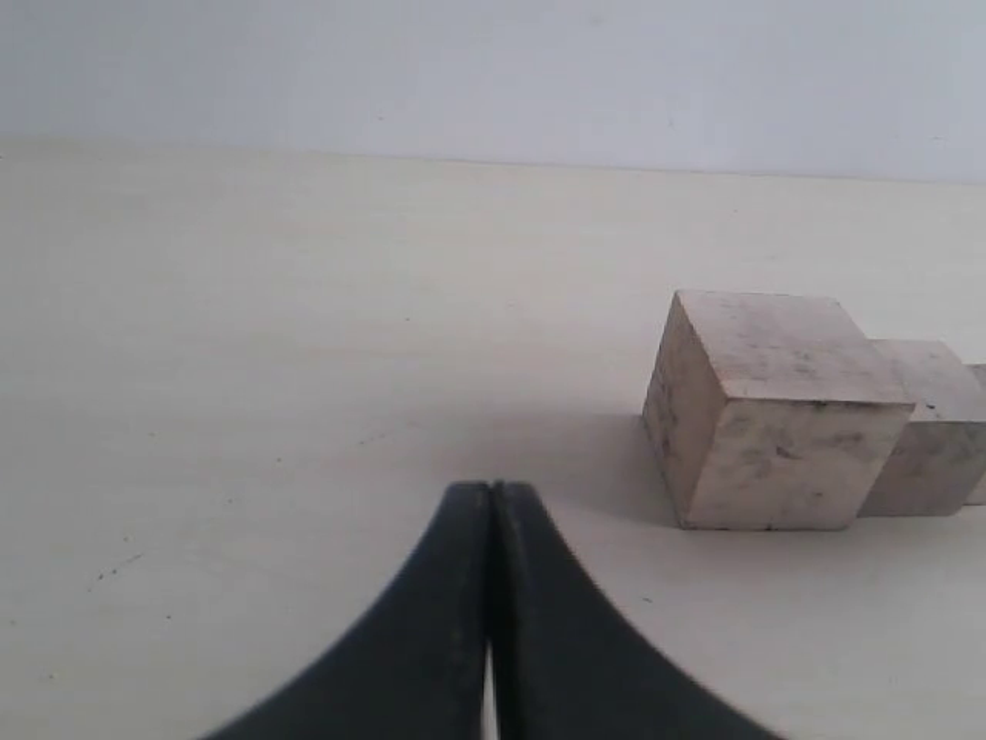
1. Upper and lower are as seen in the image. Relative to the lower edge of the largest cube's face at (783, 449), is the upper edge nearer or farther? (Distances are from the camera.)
nearer
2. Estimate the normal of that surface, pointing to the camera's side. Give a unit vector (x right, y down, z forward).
[0.02, 0.64, -0.77]
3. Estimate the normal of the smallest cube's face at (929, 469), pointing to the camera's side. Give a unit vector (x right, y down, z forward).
[0.04, 0.64, -0.76]
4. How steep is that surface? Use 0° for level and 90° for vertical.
88 degrees
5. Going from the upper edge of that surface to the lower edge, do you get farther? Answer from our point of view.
yes
